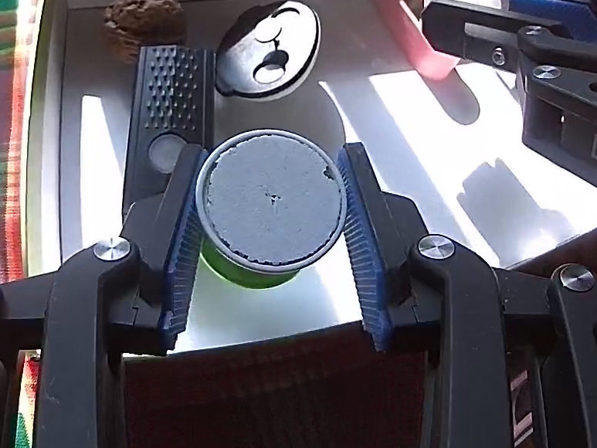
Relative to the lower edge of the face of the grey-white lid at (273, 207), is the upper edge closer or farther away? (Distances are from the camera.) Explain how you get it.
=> Normal (right, down, forward): [0.20, -0.25, -0.95]
Result: farther away
